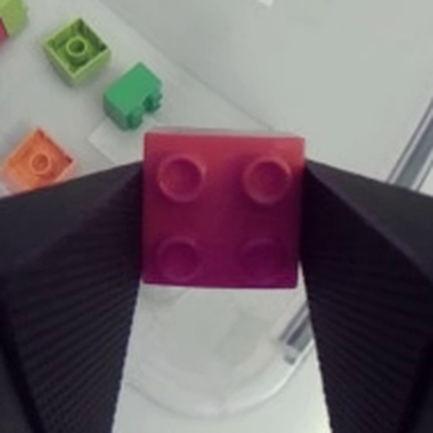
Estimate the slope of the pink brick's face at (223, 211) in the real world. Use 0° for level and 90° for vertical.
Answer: 27°
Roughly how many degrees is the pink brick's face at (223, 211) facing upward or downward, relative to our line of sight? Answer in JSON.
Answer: {"direction": "down", "degrees": 15}
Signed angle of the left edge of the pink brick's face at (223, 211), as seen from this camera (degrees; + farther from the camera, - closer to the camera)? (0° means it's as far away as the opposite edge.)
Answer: 0
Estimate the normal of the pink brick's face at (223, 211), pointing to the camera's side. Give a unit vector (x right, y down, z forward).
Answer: (-0.02, 0.27, -0.96)
